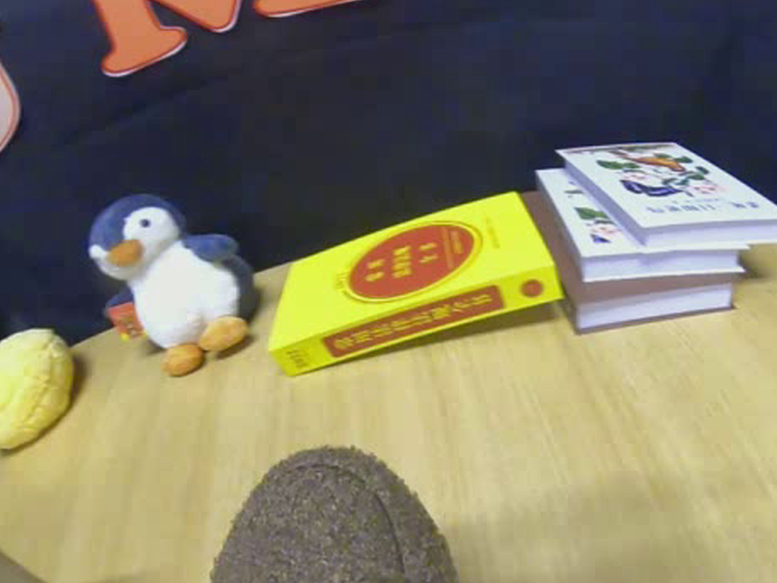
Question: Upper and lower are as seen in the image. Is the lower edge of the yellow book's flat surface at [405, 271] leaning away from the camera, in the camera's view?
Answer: Nope.

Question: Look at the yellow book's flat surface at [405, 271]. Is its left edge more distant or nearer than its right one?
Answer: More distant.

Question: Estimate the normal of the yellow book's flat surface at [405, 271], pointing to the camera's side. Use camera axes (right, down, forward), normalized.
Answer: (-0.40, -0.76, -0.51)

